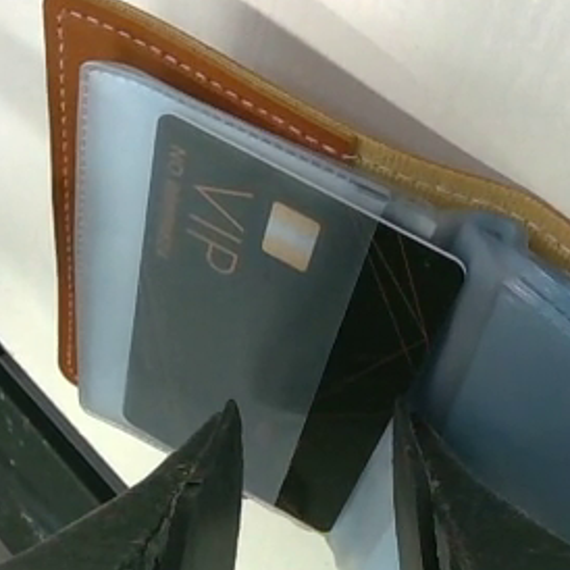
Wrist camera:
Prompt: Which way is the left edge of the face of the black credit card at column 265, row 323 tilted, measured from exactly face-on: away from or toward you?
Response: away from me

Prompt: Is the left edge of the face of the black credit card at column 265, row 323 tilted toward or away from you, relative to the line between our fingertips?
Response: away from me

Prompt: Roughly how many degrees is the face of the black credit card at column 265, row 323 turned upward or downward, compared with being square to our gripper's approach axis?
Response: 9° upward

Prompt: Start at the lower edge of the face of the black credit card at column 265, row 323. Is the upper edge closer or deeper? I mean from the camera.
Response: closer

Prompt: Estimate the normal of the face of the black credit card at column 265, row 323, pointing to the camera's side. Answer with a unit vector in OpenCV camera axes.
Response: (-0.46, 0.57, -0.68)

